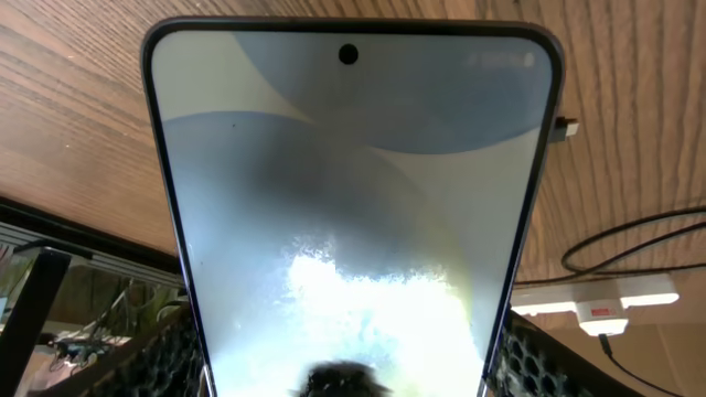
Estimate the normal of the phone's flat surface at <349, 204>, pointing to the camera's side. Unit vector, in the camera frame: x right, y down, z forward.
x=-0.04, y=0.50, z=-0.87
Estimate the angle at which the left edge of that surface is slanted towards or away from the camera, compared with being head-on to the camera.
away by 3 degrees
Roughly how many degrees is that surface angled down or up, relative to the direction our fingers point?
down by 4 degrees
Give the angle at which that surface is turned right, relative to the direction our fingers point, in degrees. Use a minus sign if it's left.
-2
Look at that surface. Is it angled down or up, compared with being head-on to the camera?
down
